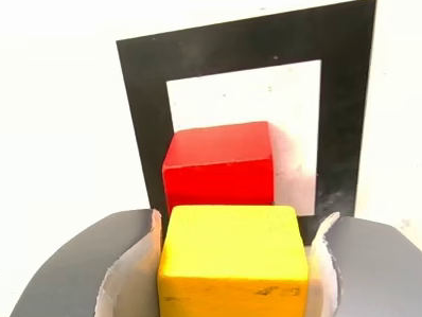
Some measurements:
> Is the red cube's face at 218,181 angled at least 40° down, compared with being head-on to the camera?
Nope
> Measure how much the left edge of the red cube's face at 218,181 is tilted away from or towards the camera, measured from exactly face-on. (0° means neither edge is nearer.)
3° away
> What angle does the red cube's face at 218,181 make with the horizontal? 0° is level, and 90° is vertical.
2°
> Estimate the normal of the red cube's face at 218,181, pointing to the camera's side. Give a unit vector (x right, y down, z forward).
[-0.06, 0.35, -0.93]
